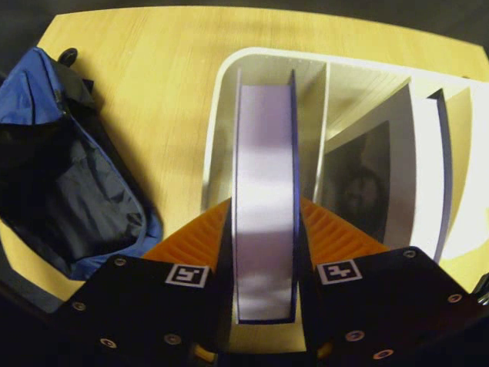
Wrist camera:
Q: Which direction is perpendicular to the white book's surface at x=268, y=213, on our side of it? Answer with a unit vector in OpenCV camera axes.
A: [-0.04, -0.15, -0.99]
